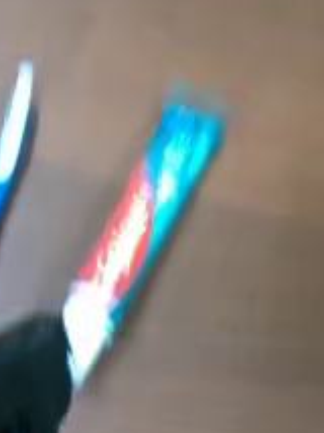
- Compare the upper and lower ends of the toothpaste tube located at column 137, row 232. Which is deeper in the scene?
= Upper
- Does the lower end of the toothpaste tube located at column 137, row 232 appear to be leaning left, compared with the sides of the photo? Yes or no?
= Yes
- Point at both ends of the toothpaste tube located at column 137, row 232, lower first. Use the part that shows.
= column 57, row 381 and column 207, row 102
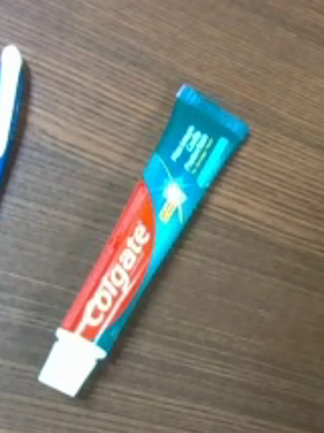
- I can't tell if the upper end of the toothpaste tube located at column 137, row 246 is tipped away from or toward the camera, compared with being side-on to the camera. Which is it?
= Away
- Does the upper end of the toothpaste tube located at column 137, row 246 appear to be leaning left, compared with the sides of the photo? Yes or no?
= No
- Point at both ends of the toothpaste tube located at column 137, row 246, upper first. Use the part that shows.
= column 219, row 106 and column 55, row 388
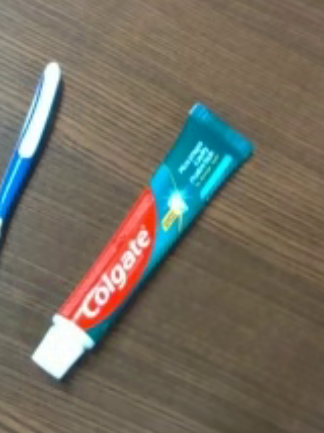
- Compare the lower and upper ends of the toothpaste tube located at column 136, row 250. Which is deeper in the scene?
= Upper
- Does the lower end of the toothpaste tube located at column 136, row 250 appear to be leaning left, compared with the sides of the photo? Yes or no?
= Yes
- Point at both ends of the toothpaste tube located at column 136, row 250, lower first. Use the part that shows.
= column 45, row 370 and column 230, row 124
